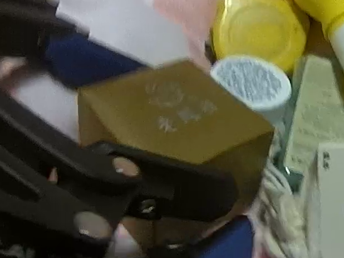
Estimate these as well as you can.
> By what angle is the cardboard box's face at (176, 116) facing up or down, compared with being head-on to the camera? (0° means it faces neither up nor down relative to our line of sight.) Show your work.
Normal (right, down, forward): x=0.11, y=-0.70, z=-0.70
Result: up by 47°
